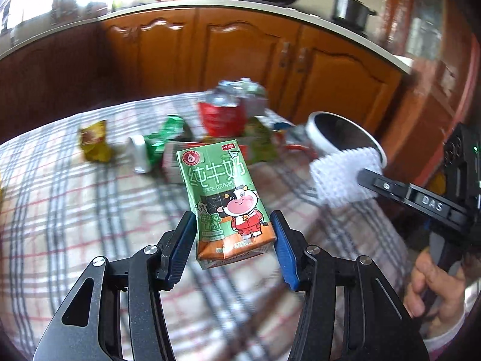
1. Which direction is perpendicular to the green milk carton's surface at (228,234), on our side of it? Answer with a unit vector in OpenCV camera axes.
x=0.05, y=-0.53, z=-0.85
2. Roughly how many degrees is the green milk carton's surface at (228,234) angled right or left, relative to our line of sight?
0 deg
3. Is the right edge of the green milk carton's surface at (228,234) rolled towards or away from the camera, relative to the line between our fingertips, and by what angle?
0 deg
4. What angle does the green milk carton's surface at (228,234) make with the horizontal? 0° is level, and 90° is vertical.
13 deg
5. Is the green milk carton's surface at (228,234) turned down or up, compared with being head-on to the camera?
up
